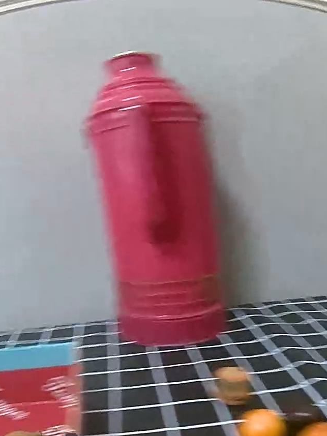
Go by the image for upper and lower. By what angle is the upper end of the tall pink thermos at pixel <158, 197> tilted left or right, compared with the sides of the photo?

10° left.

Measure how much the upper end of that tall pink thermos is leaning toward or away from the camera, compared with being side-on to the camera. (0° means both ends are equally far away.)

3° toward.

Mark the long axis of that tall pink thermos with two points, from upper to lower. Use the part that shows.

<124, 53> and <176, 346>

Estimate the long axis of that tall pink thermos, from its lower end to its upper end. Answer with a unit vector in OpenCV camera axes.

(-0.13, -0.99, -0.09)

